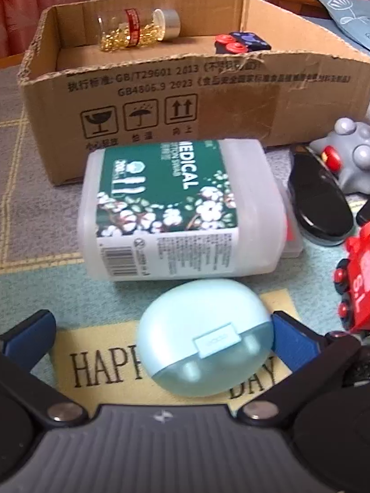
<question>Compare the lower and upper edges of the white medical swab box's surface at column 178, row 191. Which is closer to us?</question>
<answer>Lower</answer>
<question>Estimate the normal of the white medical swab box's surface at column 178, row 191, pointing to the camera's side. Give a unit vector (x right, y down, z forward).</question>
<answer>x=0.01, y=-0.57, z=-0.82</answer>
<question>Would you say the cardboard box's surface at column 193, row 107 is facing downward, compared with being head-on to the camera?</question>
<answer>Yep</answer>
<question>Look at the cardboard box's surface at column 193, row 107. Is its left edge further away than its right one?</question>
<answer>Nope</answer>
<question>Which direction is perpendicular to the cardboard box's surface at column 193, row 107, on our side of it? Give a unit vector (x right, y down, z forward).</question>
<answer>x=0.30, y=0.77, z=-0.56</answer>
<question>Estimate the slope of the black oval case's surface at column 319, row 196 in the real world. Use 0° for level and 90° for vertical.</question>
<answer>2°</answer>
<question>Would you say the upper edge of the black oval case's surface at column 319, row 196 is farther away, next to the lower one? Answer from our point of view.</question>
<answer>Yep</answer>
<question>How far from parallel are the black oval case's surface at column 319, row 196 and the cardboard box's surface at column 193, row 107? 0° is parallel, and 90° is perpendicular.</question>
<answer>90°</answer>
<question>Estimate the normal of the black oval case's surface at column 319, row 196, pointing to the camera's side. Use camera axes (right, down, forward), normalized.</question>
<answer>x=0.05, y=-0.59, z=-0.80</answer>
